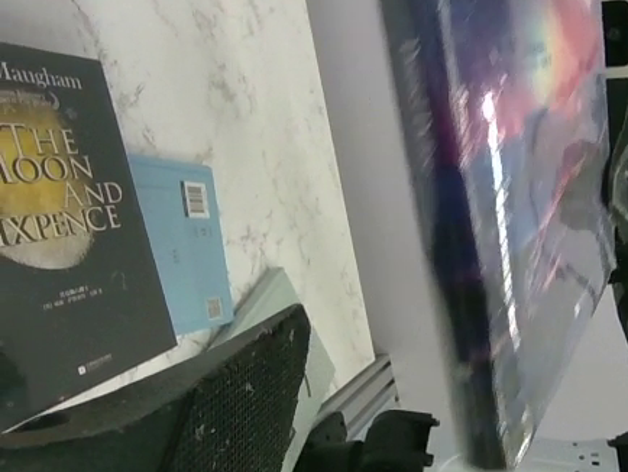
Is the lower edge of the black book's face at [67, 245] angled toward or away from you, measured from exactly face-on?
toward
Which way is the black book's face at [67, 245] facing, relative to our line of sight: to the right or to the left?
right
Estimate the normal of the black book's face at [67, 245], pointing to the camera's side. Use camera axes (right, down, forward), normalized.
[0.87, -0.17, -0.45]
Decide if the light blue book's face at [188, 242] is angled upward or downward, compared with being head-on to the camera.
up
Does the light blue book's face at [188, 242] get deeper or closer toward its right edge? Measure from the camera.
deeper
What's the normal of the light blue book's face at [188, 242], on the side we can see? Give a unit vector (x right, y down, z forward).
[0.88, -0.16, -0.44]
